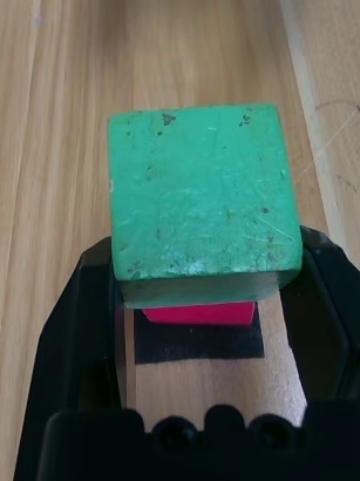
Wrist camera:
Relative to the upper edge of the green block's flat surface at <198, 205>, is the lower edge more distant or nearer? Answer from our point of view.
Nearer.
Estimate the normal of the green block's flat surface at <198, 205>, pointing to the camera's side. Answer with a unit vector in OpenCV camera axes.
[0.04, -0.28, -0.96]
